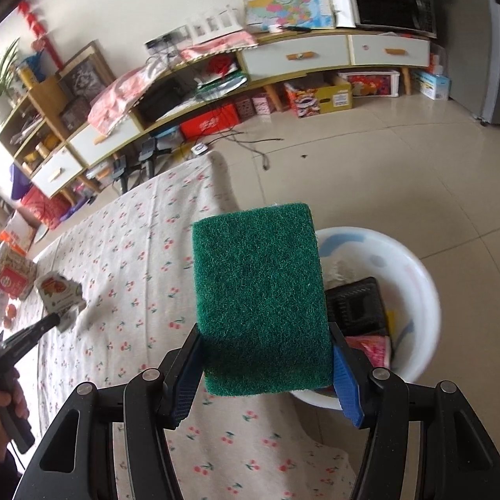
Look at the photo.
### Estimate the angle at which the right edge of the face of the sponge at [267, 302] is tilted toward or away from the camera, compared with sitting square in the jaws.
Toward by 6°

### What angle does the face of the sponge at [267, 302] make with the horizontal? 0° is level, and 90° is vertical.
17°

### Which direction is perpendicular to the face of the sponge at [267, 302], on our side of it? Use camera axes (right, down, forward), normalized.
[-0.16, -0.30, -0.94]

